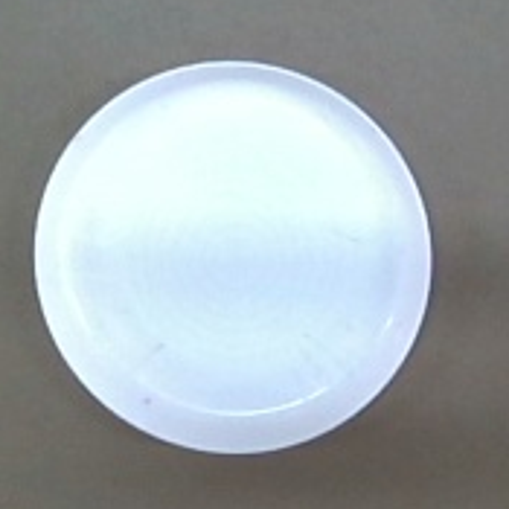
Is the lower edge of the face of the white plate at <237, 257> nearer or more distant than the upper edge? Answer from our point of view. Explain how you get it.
Normal (right, down, forward): [-0.07, 0.15, -0.99]
Result: more distant

